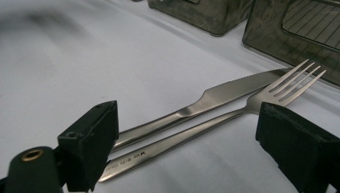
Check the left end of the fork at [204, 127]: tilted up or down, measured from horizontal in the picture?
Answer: Down.
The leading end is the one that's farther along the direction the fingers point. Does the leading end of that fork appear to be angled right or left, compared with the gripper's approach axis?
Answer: Right.
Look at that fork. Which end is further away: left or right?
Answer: The right end.
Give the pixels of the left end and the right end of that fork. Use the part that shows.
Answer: [97, 176] and [325, 70]
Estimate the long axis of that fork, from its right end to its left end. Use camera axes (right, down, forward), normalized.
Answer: [-0.91, 0.37, -0.19]
